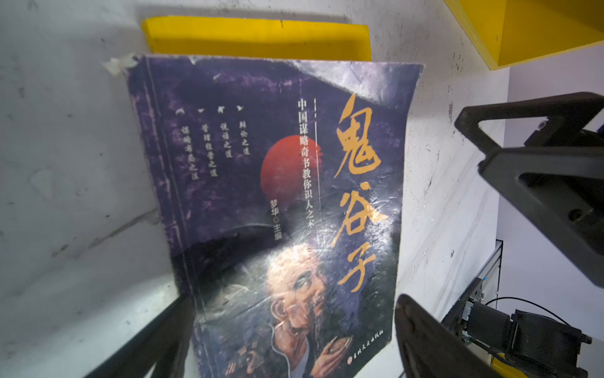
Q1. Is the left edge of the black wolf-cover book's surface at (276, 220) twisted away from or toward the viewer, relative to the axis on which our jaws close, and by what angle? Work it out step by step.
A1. Normal (right, down, forward): [0.51, 0.16, -0.84]
Line between the fingertips: [1.00, 0.00, 0.04]
Result: 29° toward the viewer.

